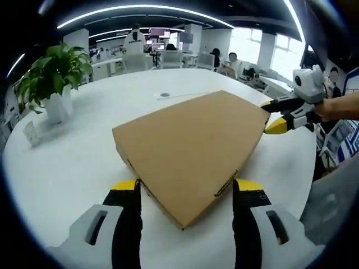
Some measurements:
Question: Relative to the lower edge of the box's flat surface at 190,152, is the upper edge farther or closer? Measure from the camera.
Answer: Farther.

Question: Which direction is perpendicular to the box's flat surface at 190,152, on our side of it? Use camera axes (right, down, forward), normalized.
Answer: (0.06, -0.74, -0.67)

